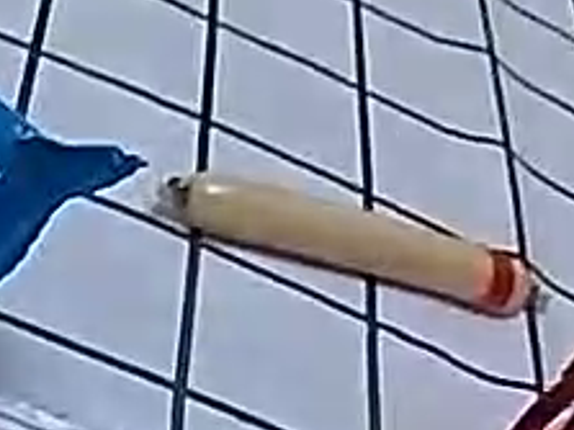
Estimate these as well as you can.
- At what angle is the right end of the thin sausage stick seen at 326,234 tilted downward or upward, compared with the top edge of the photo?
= 14° down
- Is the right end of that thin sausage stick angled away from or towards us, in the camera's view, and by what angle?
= 28° away
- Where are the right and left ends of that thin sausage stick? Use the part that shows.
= 532,290 and 118,186
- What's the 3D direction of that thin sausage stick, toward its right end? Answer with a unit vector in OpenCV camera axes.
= (0.87, 0.19, 0.45)
